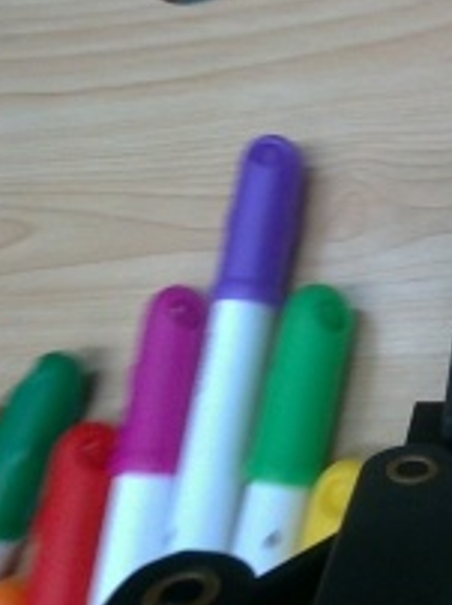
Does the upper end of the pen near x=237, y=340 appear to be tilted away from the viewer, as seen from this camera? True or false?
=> true
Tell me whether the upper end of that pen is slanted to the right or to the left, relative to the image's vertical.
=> right
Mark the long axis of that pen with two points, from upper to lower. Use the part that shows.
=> x=283, y=139 and x=190, y=551
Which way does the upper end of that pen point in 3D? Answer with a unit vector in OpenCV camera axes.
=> (0.21, -0.94, 0.26)
